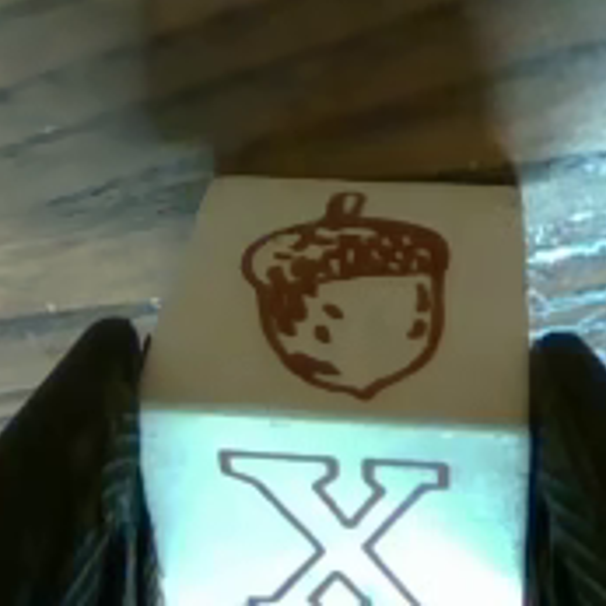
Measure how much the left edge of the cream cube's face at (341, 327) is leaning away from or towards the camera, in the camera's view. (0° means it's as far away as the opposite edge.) 4 deg away
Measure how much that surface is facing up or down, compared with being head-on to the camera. 45 deg up
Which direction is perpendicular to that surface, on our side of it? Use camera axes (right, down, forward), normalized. x=-0.06, y=-0.72, z=-0.69
